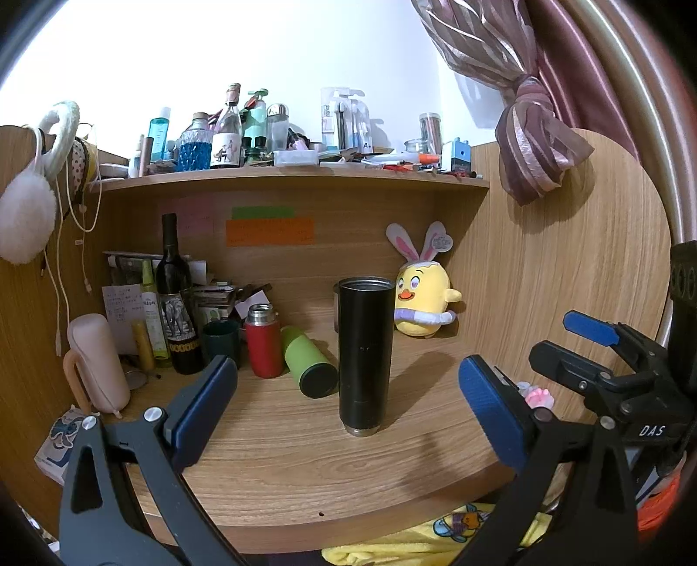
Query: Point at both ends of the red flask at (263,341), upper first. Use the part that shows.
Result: (260,304) and (268,378)
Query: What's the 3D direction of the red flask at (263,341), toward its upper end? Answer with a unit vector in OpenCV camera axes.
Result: (0.00, -0.98, -0.20)
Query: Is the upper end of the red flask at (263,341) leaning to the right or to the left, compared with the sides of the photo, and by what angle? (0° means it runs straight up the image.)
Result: Left by 6 degrees
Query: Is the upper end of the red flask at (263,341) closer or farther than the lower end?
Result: Closer
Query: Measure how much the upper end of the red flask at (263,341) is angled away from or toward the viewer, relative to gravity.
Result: Away by 3 degrees
